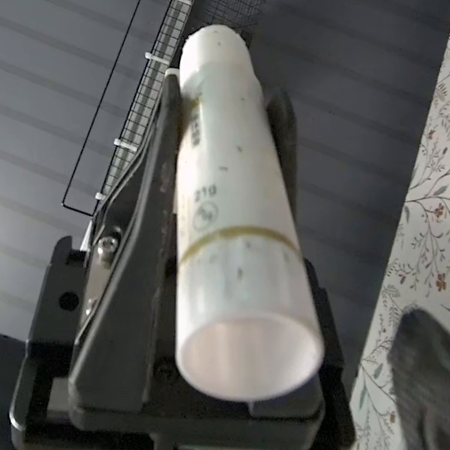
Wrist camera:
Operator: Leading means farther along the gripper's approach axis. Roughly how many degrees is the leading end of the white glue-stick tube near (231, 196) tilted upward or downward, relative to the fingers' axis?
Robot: 7 deg upward
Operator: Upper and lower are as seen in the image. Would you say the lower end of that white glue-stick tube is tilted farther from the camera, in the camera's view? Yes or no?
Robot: No
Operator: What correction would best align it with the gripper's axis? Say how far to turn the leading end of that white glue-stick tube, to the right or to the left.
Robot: Turn it 1 deg to the right
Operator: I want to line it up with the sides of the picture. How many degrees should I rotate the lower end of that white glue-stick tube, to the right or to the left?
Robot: Turn it 6 deg to the left
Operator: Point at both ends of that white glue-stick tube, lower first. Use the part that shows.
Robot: (253, 401) and (213, 26)
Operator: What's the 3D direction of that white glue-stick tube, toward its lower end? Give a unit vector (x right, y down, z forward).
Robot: [0.07, 0.79, -0.61]
